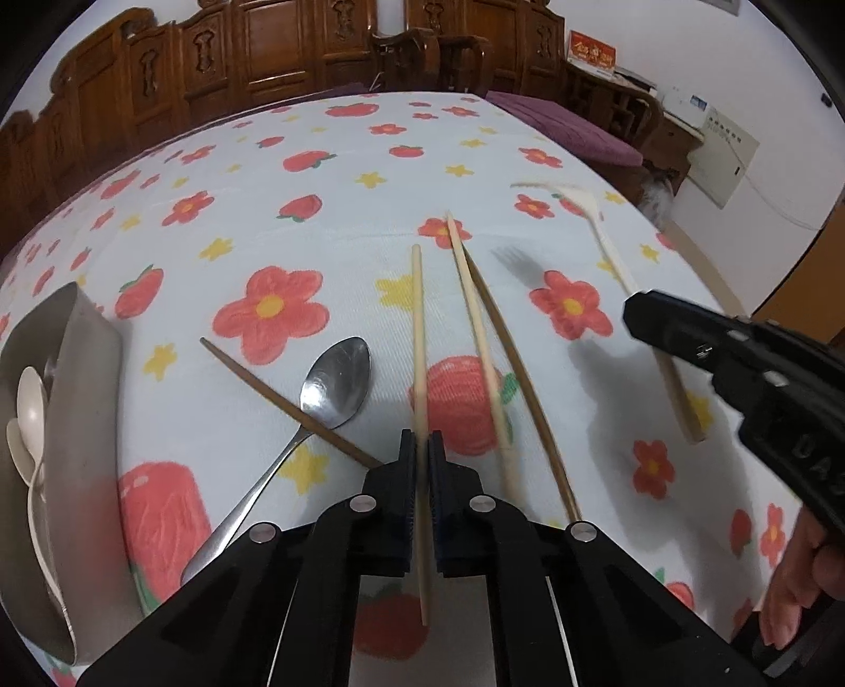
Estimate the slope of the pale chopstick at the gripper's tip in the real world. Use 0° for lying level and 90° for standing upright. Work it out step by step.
Ends: upper column 417, row 244; lower column 425, row 626
Axis, lower to upper (right, down, forward): x=-0.02, y=-0.83, z=0.55
Up: x=0.08, y=-0.55, z=-0.83
Result: 0°
